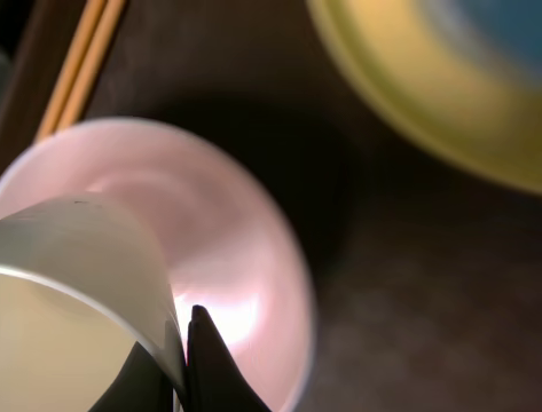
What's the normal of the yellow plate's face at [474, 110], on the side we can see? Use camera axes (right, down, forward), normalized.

(0.18, -0.11, -0.98)

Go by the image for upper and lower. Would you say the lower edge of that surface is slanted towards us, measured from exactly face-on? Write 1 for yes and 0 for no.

1

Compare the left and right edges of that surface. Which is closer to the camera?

Left

